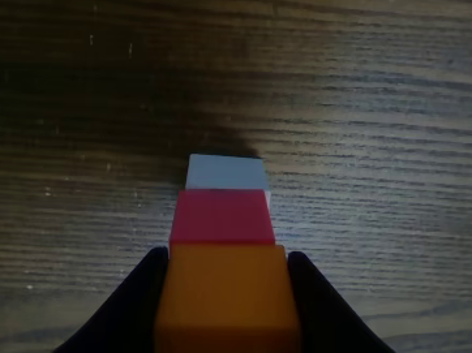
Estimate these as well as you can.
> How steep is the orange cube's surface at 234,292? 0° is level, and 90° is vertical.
87 degrees
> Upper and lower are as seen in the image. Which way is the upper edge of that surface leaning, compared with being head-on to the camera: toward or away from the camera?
away
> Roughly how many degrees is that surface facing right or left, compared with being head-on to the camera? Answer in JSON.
{"direction": "right", "degrees": 2}
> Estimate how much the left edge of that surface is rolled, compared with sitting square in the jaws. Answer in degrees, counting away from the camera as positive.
-1
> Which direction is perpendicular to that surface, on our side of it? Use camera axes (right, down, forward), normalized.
(0.02, -0.90, -0.43)
